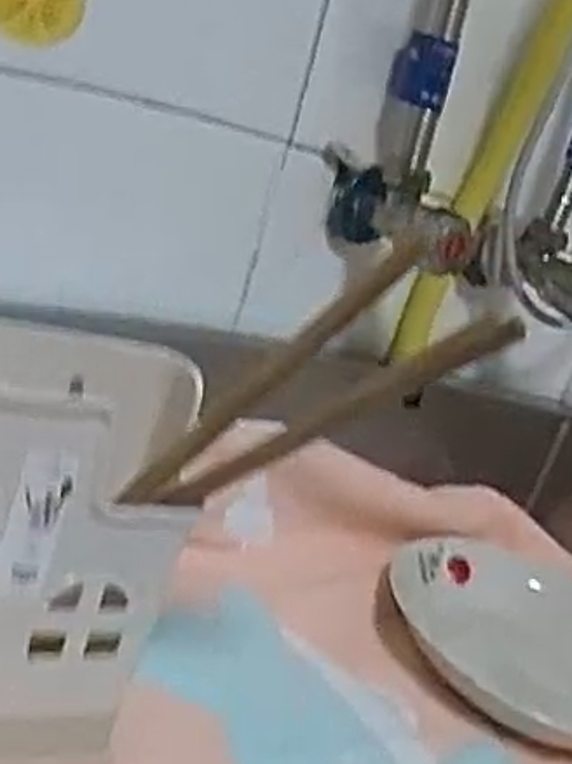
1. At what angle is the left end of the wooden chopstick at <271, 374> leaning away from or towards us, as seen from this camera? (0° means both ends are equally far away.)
away from us by 24 degrees
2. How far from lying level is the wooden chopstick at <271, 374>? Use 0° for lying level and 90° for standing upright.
62 degrees
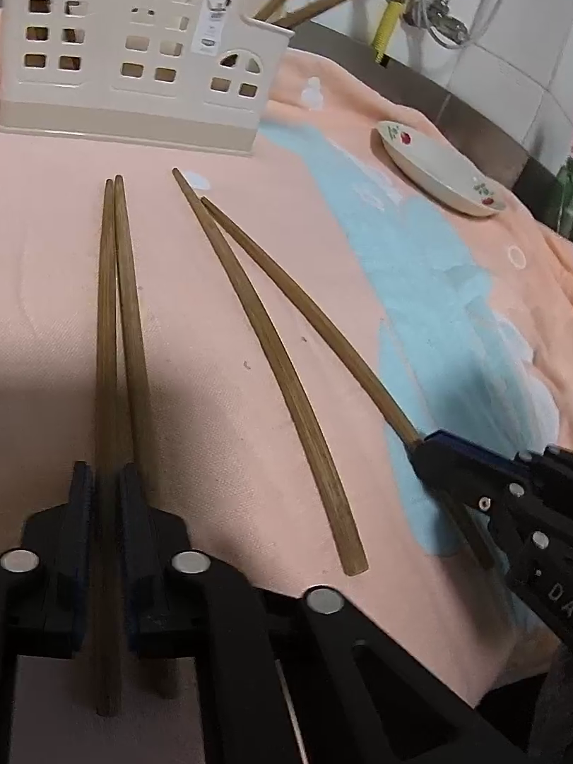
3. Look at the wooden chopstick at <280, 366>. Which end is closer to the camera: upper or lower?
the lower end
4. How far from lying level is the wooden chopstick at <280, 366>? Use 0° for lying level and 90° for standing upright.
0 degrees
